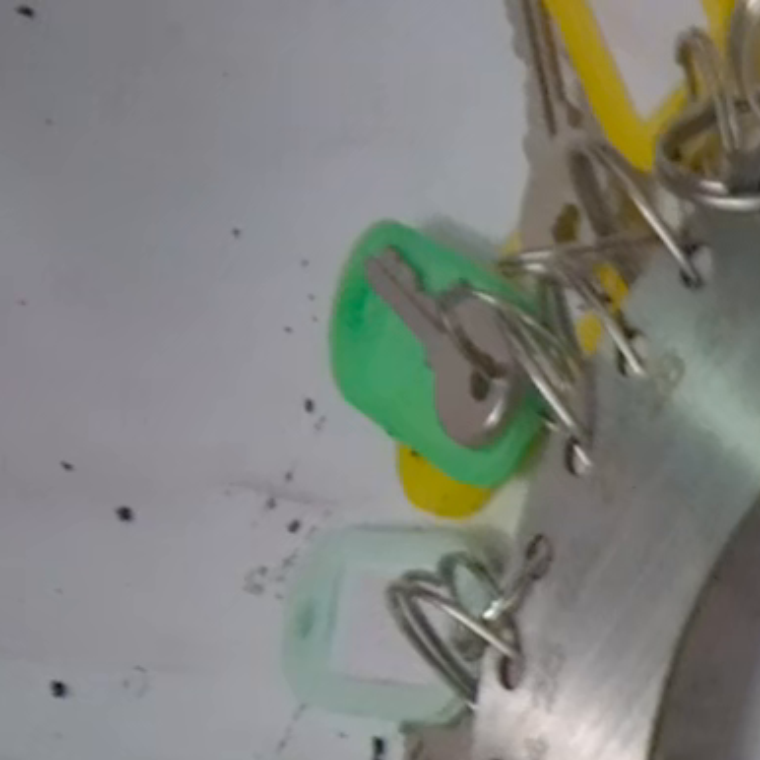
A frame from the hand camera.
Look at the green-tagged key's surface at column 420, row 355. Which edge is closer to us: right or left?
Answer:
Right
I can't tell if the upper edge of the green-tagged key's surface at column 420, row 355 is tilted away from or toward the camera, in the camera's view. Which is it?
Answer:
Away
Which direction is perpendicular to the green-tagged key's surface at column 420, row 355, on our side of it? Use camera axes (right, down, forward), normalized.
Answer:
[-0.91, -0.26, -0.32]
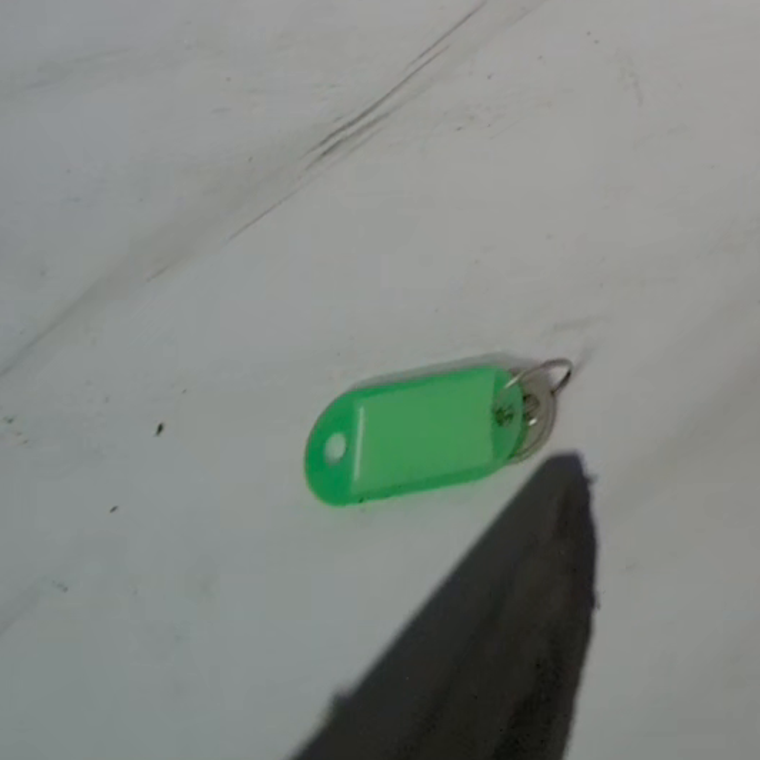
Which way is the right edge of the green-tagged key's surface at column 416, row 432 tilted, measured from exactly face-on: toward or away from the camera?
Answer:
Toward
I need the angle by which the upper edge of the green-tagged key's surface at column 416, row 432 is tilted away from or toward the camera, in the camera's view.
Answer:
8 deg away
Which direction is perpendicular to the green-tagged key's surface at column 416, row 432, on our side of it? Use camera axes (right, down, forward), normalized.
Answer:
[-0.48, -0.17, -0.86]
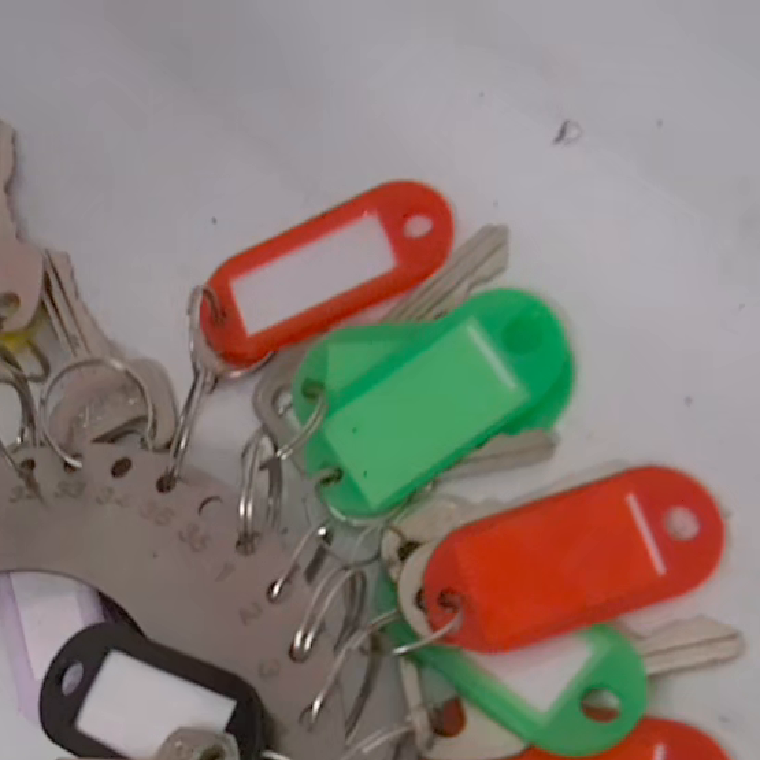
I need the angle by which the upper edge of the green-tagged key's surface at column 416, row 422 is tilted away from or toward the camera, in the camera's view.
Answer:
23 deg away
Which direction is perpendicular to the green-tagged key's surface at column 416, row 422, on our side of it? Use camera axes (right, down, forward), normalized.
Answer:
[-0.06, -0.43, -0.90]
